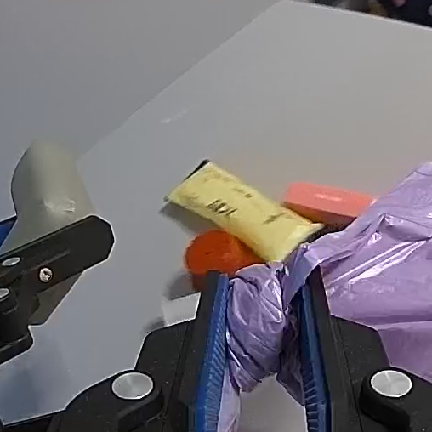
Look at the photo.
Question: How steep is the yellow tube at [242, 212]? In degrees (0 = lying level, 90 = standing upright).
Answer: 1 degree.

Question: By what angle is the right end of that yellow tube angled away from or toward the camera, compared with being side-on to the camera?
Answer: 49 degrees toward the camera.

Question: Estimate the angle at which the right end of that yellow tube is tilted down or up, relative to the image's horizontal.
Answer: 32 degrees down.

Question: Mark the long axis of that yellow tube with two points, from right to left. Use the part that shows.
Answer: [306, 251] and [178, 172]

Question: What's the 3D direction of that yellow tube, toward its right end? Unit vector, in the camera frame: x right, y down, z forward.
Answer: [0.54, 0.36, -0.76]

